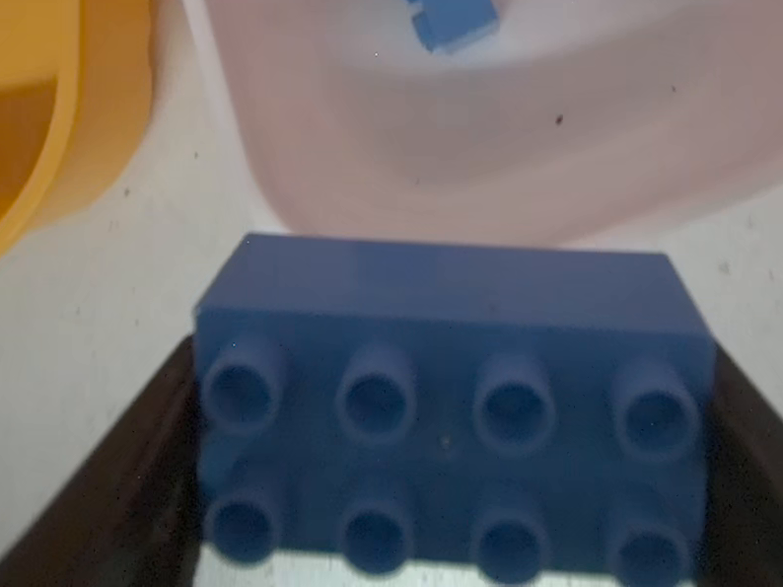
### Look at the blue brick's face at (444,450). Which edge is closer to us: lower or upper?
the upper edge

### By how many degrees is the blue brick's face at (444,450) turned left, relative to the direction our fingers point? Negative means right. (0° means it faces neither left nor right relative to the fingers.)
3

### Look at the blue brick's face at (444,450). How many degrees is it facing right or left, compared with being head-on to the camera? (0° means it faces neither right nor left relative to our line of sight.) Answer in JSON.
{"direction": "left", "degrees": 1}

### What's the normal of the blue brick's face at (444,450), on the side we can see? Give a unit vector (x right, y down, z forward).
x=-0.08, y=0.53, z=-0.84

